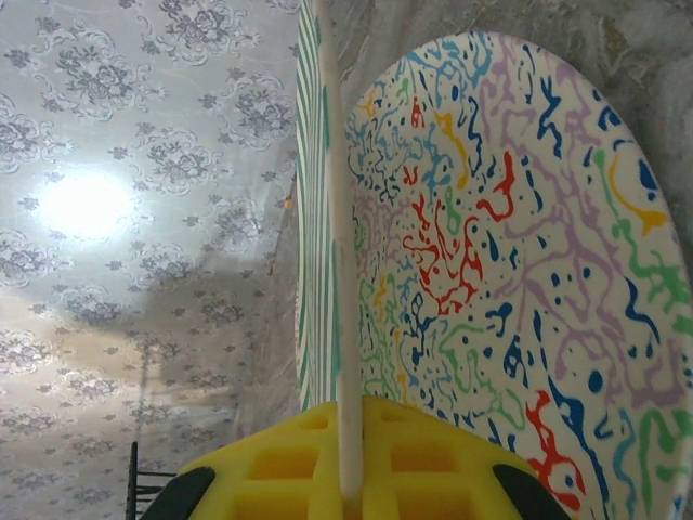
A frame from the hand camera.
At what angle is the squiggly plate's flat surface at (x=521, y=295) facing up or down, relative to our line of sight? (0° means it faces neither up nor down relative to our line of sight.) 1 degree up
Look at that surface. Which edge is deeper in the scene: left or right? left
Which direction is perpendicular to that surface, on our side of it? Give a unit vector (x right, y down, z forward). [-0.89, -0.06, -0.44]
